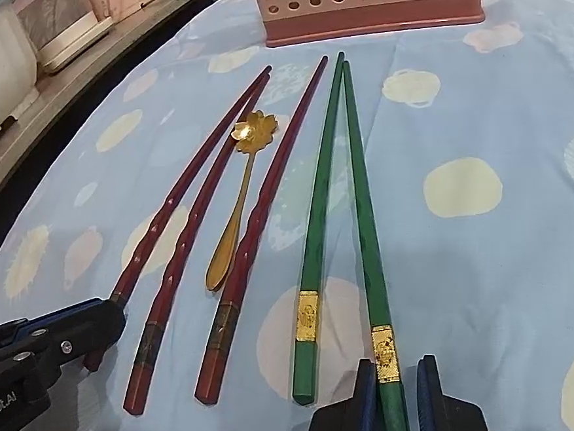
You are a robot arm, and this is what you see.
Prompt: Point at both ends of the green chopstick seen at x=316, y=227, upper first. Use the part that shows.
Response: x=341, y=51 and x=302, y=404

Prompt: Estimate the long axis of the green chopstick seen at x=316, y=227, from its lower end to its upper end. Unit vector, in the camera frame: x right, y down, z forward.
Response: [0.13, -0.73, 0.67]

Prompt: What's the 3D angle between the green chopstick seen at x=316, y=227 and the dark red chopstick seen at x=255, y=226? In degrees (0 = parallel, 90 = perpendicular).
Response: 7 deg

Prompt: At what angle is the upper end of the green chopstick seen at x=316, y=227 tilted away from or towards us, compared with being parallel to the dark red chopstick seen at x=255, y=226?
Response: 4 deg away

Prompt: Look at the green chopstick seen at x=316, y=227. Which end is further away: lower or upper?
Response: upper

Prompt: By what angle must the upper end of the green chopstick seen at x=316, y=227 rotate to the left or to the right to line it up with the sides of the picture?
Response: turn it 6 deg left

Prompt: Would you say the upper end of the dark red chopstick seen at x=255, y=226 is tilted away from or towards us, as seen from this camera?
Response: away

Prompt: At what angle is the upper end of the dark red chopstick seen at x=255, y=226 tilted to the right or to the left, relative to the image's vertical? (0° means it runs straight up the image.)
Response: 19 deg right

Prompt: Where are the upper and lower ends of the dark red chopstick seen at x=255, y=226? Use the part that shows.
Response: x=326, y=56 and x=204, y=404

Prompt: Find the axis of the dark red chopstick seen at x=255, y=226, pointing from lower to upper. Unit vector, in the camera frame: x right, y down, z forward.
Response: [0.23, -0.75, 0.61]

